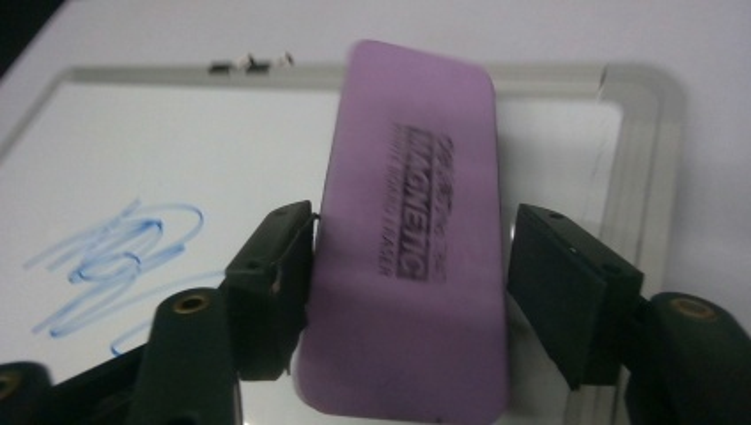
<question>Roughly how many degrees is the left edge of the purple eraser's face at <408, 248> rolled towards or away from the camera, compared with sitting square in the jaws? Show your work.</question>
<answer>Normal (right, down, forward): [0.12, -0.36, -0.92]
Line between the fingertips: [1.00, 0.01, 0.01]
Result: Towards the camera by 7°</answer>
